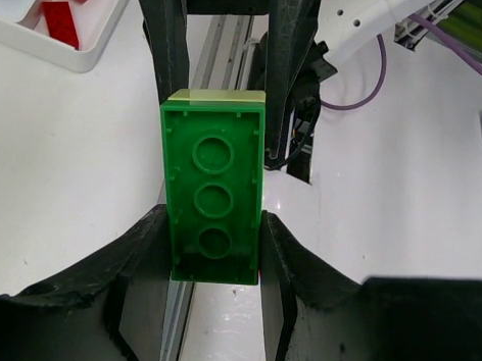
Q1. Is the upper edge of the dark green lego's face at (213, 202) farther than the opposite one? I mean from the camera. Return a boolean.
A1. False

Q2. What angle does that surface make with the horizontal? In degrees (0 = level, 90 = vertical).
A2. 48 degrees.

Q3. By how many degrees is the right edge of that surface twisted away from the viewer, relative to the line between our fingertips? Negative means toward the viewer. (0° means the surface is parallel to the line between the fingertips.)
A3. -3

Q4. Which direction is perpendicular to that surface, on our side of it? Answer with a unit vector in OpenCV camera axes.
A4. (-0.04, 0.35, -0.94)

